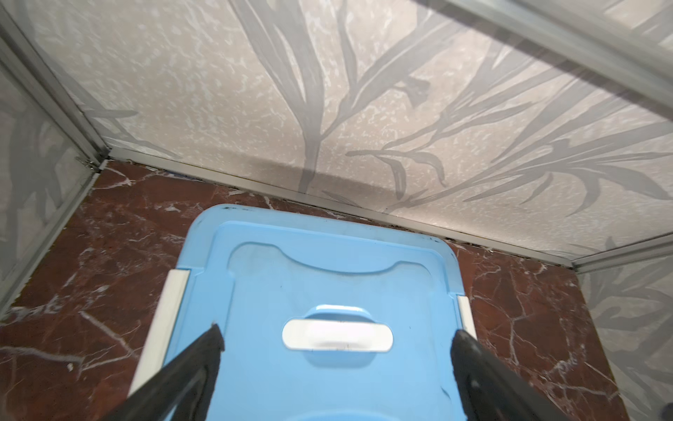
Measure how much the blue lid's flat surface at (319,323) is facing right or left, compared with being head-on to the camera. right by 12 degrees
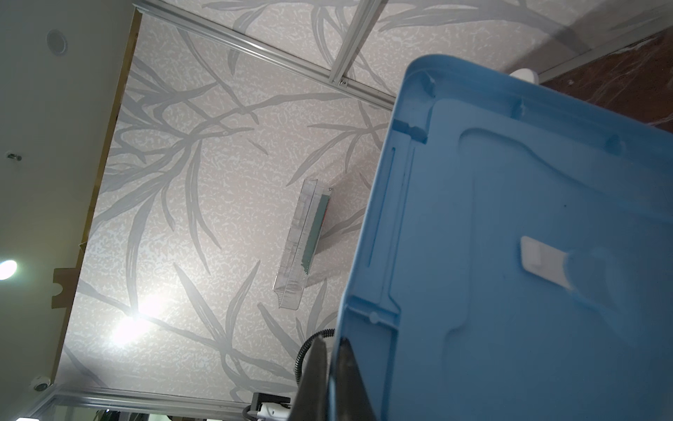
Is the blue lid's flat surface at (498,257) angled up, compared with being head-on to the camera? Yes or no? yes
